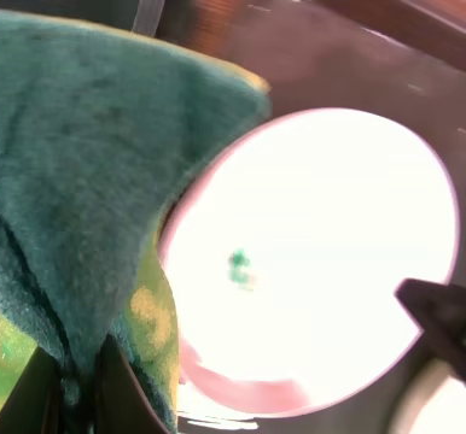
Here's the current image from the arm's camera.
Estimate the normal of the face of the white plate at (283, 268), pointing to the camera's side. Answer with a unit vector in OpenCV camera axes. x=0.47, y=0.26, z=-0.85
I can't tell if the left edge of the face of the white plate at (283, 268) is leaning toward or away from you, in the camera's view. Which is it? Toward.
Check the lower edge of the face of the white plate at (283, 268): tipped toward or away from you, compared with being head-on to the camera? Away.
